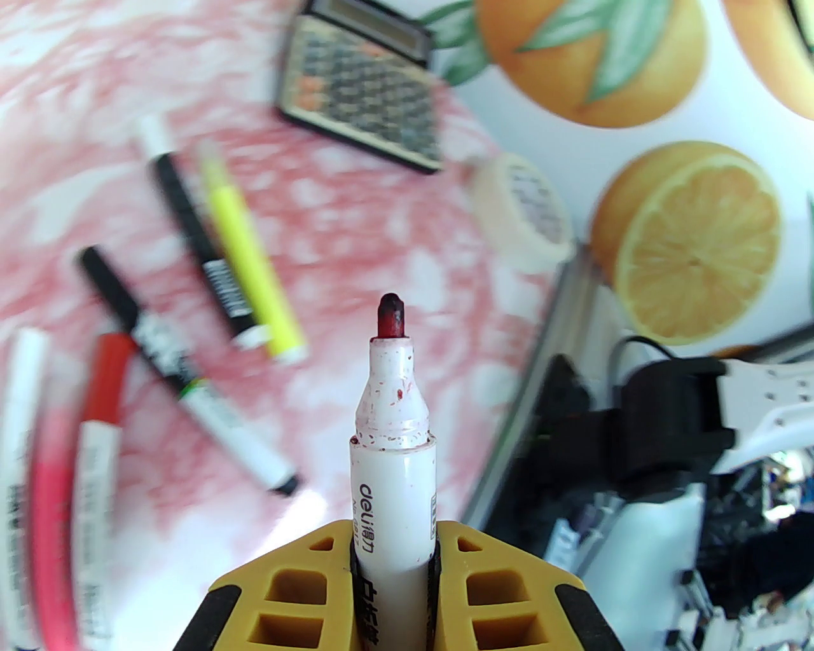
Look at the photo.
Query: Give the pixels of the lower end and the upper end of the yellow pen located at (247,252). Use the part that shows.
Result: (298,361) and (202,142)
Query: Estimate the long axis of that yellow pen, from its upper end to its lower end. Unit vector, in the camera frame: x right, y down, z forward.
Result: [0.46, 0.89, -0.01]
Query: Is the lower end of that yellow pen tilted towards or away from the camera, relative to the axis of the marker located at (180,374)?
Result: Towards
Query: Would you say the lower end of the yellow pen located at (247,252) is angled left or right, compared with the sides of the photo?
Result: Right
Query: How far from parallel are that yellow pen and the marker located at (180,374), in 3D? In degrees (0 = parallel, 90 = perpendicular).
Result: 18°
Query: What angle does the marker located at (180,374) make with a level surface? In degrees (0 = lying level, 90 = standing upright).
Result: 1°
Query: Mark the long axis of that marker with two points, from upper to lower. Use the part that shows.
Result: (86,247) and (293,491)
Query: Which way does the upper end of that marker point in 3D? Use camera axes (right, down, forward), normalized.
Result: [-0.63, -0.75, -0.20]
